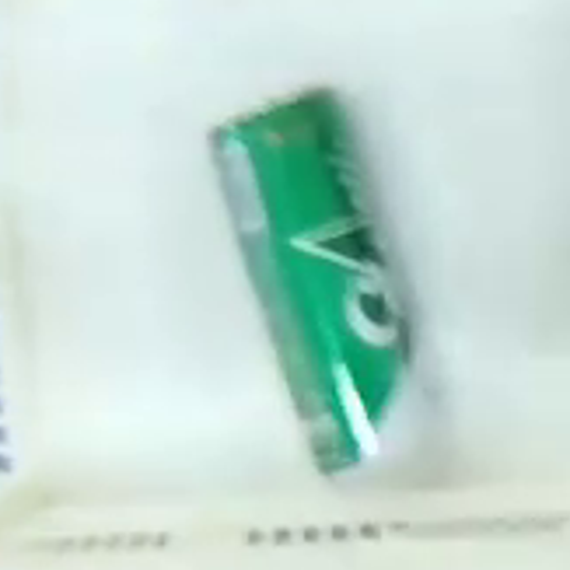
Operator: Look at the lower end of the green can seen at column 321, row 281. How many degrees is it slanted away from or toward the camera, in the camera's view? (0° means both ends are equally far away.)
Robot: toward by 1 degree
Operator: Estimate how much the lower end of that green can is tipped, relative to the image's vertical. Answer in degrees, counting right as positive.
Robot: 16
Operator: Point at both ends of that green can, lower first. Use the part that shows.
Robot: column 376, row 459 and column 274, row 101
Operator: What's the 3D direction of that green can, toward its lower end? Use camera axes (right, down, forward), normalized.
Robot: x=0.30, y=0.95, z=-0.03
